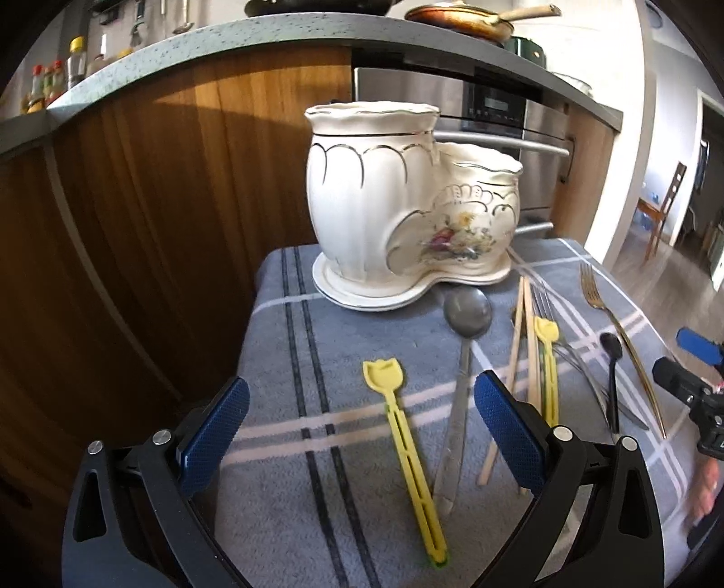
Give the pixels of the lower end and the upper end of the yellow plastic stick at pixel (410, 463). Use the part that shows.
(440, 566) and (379, 356)
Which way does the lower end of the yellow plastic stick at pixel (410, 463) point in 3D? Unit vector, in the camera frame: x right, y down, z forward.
x=0.19, y=0.63, z=-0.75
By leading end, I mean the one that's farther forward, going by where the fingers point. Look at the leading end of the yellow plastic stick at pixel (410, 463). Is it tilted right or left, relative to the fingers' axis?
Left.
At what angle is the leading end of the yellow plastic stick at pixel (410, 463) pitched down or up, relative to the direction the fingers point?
Up by 26°.
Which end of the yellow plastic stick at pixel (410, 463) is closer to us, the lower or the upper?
Lower.
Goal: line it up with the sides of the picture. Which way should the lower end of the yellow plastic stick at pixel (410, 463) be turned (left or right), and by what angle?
Turn it left by 16°.
